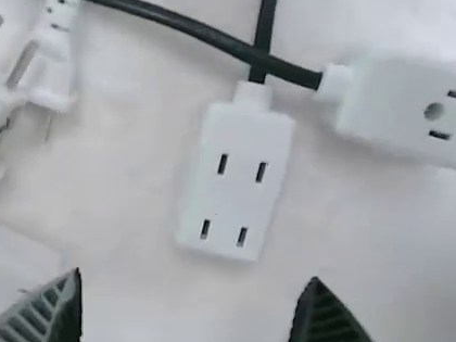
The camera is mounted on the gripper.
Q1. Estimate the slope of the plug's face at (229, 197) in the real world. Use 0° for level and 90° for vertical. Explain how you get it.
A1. Normal (right, down, forward): x=0.13, y=0.22, z=-0.97
Up: x=0.14, y=0.29, z=-0.95
Result: 4°

